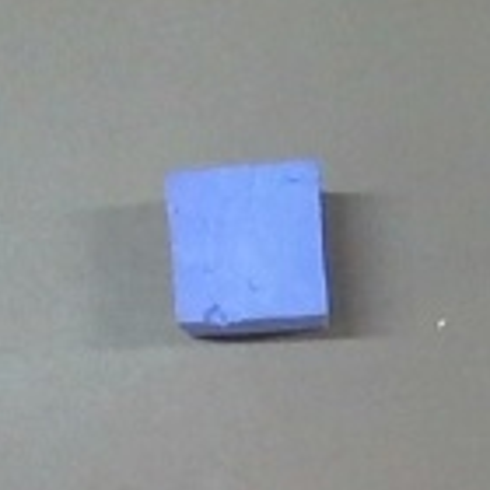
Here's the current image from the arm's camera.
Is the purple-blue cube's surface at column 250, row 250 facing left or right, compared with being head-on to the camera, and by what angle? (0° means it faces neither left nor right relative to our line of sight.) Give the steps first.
Normal (right, down, forward): (-0.05, -0.15, -0.99)
Result: 3 degrees left.

